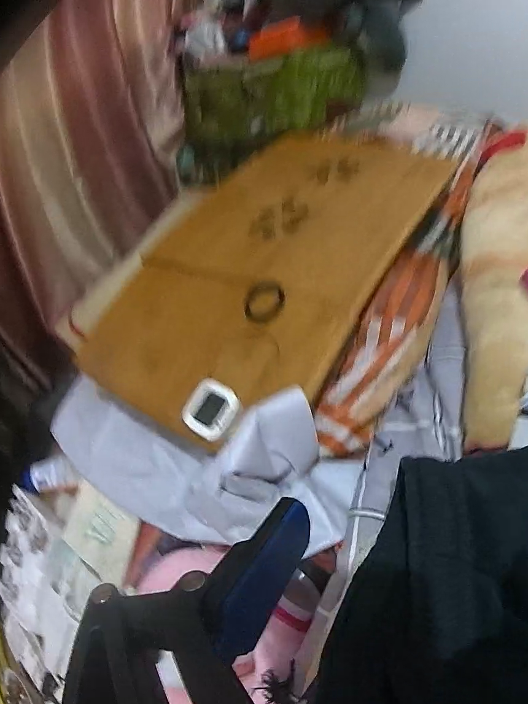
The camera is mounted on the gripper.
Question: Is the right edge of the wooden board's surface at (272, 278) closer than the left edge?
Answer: yes

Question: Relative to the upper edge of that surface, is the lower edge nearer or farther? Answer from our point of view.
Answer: nearer

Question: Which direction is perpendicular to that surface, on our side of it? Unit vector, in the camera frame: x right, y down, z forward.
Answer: (-0.31, -0.58, -0.76)

